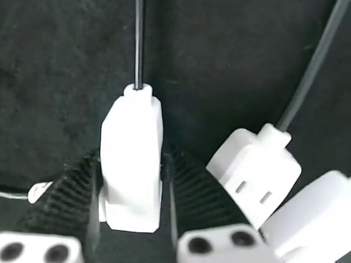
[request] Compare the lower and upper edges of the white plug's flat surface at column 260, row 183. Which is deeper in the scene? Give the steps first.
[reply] Normal (right, down, forward): [0.00, 0.46, -0.89]
Result: lower
